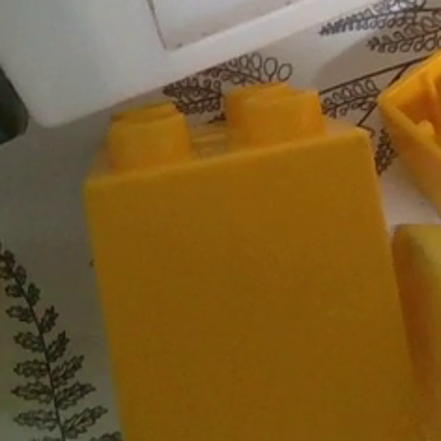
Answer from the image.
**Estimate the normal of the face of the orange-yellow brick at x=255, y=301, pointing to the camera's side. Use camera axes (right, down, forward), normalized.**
(0.14, 0.24, -0.96)

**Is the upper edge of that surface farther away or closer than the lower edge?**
Closer

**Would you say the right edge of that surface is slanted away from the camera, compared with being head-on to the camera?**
Yes

